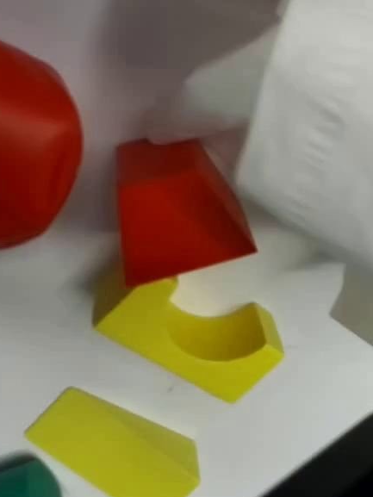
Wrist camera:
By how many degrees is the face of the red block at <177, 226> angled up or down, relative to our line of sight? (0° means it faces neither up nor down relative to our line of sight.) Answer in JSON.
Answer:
{"direction": "down", "degrees": 22}
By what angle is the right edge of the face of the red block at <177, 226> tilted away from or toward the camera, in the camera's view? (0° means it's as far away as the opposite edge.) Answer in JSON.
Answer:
{"direction": "away", "degrees": 7}
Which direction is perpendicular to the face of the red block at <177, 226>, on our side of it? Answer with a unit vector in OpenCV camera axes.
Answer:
[0.13, 0.40, -0.91]
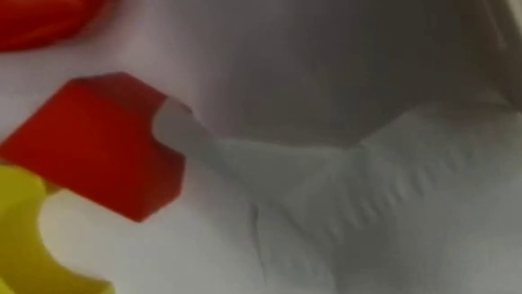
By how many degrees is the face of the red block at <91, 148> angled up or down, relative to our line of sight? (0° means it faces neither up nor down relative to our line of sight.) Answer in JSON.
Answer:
{"direction": "down", "degrees": 11}
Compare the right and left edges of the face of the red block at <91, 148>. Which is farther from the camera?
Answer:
The left edge
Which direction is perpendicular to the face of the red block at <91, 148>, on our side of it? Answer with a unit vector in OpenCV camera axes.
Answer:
[-0.12, 0.16, -0.98]
